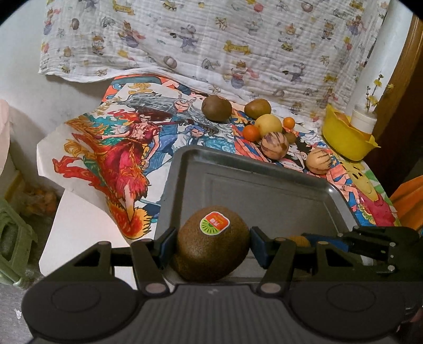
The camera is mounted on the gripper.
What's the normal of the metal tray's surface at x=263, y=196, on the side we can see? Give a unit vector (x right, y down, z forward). [0.27, -0.73, -0.63]
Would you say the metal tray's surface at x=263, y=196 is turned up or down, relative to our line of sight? up
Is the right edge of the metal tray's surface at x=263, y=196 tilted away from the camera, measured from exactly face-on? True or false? true
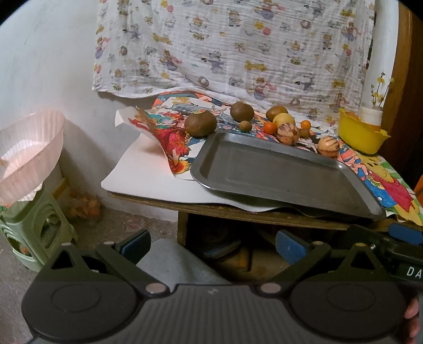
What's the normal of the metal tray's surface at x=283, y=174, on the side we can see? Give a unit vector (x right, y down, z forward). [0.14, -0.84, -0.53]
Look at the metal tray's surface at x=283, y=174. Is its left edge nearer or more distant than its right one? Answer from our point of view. nearer
